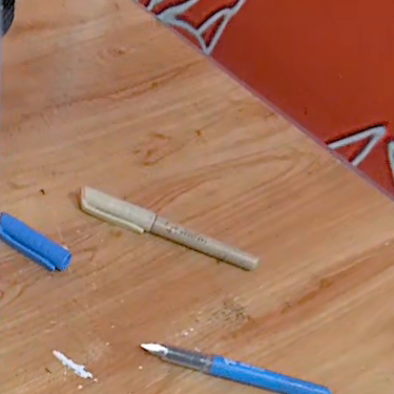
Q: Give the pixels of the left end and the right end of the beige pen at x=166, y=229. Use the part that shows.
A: x=78, y=196 and x=257, y=264
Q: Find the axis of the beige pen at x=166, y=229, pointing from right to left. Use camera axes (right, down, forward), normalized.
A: x=-0.91, y=-0.37, z=-0.16
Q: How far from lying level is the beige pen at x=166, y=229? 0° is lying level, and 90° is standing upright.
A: 1 degree
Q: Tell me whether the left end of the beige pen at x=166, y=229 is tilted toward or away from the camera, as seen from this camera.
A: Toward
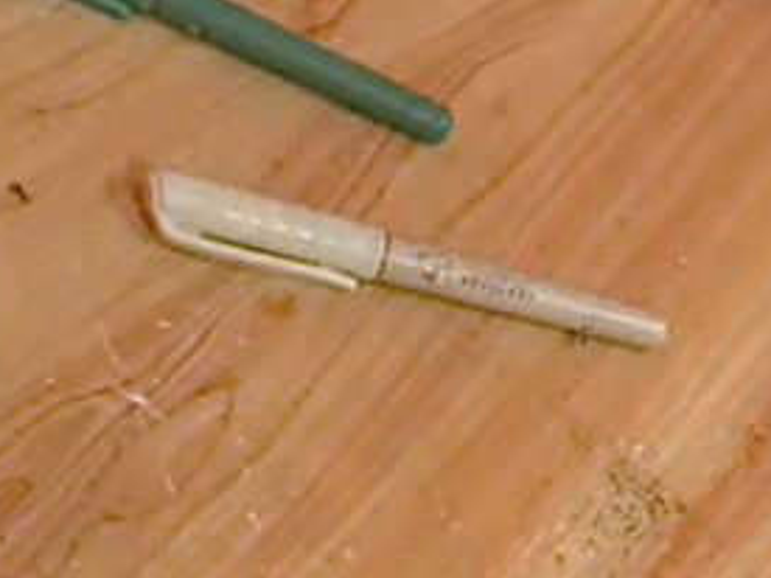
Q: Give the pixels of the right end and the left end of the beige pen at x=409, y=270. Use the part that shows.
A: x=666, y=335 and x=137, y=202
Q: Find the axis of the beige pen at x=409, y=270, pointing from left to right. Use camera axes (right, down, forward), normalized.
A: x=0.93, y=0.21, z=0.30
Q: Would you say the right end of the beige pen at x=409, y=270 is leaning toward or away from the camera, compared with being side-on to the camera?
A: Away
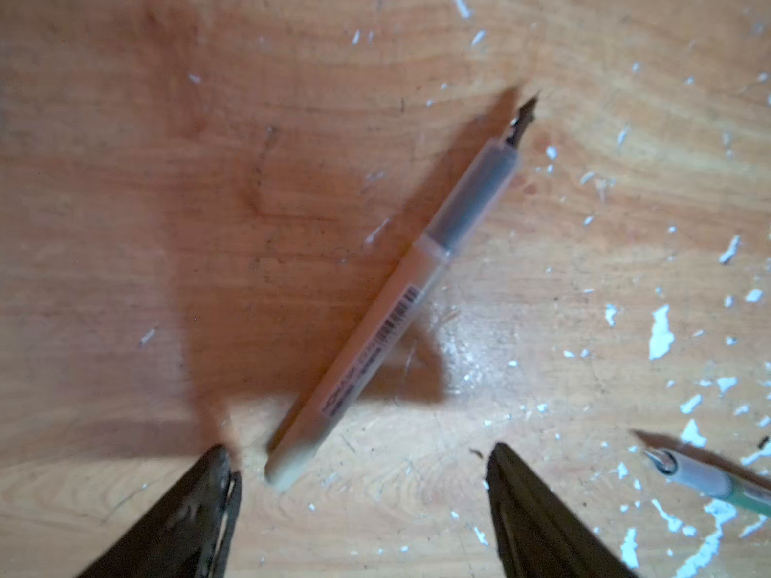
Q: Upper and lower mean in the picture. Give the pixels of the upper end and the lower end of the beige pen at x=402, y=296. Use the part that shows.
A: x=538, y=99 and x=272, y=485
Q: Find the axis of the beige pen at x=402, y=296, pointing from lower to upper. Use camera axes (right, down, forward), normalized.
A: x=0.57, y=-0.80, z=-0.19
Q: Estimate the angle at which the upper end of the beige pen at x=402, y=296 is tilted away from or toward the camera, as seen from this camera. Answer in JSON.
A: {"direction": "toward", "degrees": 15}
